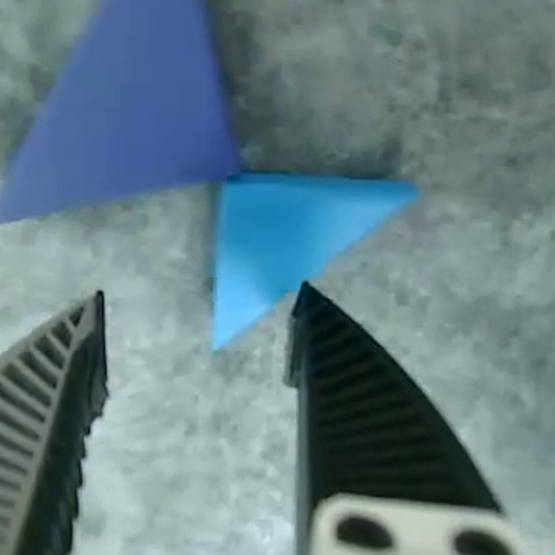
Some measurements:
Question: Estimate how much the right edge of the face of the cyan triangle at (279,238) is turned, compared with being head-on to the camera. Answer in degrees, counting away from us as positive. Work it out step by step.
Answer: Normal (right, down, forward): x=0.05, y=0.45, z=-0.89
Result: 3

